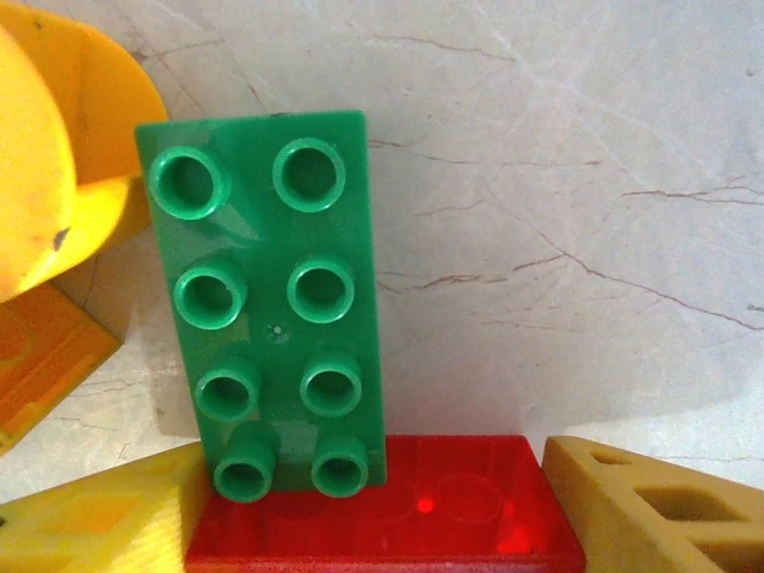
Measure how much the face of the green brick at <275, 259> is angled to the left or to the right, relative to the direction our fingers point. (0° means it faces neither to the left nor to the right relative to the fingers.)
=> right by 4°
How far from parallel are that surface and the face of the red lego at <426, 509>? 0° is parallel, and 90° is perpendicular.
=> 87°
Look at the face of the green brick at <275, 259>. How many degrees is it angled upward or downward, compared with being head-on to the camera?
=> down by 17°
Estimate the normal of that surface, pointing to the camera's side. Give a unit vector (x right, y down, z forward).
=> x=0.07, y=0.34, z=-0.94
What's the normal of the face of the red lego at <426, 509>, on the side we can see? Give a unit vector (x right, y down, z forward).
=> x=0.04, y=-0.96, z=-0.29
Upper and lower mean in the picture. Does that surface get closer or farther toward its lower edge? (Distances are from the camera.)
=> closer
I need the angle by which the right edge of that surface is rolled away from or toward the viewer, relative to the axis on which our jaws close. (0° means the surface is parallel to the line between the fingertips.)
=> away by 3°
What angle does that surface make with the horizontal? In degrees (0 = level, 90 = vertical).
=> 87°
